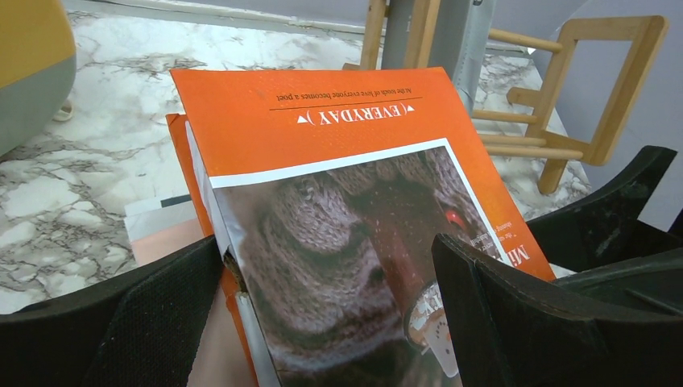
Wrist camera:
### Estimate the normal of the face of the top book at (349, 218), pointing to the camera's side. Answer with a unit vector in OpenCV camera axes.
x=0.45, y=-0.35, z=-0.82

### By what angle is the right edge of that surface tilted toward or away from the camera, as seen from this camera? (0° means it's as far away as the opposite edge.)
29 degrees away from the camera

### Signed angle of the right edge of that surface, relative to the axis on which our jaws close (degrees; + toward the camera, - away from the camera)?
-26

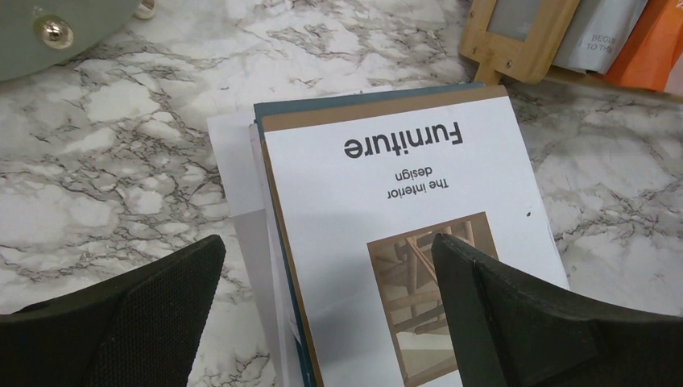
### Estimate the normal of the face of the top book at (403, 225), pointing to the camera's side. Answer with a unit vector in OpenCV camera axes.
x=0.24, y=-0.18, z=-0.95

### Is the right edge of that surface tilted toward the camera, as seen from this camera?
nope

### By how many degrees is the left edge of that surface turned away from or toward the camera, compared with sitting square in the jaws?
14 degrees toward the camera

